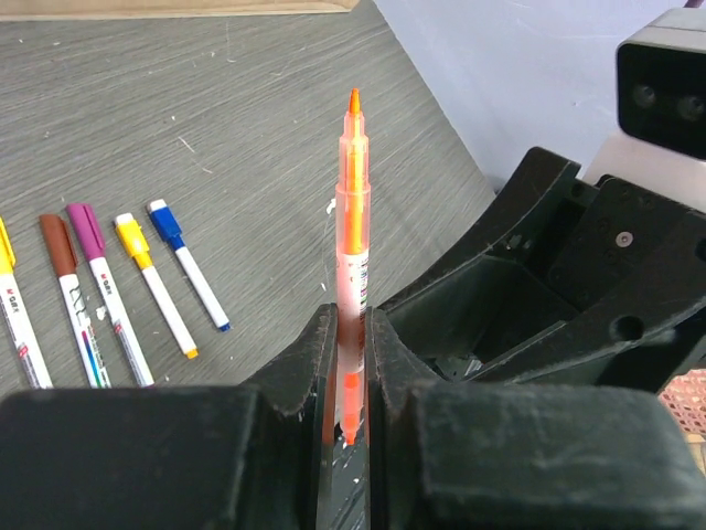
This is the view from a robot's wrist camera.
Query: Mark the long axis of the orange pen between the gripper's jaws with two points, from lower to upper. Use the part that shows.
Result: (350,443) and (355,88)
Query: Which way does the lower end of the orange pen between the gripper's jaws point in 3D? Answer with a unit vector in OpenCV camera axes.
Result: x=-0.01, y=0.88, z=0.48
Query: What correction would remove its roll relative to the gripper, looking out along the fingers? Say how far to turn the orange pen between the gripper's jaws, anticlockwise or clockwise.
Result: 0°.
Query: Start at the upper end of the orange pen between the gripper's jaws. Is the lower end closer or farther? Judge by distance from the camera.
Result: Farther.
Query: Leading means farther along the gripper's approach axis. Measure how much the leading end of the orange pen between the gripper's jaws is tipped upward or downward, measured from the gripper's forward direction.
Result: 68° upward.
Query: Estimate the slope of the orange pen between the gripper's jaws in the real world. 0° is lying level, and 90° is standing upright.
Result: 37°.
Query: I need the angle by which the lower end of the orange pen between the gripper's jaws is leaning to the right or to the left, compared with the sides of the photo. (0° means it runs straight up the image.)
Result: 1° to the left.
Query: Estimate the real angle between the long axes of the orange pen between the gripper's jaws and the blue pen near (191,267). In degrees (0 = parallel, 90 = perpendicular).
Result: 35°.
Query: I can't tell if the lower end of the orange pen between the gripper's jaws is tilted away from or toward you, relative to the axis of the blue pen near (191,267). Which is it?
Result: Away from me.
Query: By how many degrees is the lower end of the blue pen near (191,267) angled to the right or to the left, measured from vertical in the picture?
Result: 30° to the right.
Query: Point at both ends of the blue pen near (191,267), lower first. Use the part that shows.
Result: (227,330) and (153,201)
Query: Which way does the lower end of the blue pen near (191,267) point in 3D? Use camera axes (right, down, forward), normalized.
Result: x=0.47, y=0.88, z=0.10
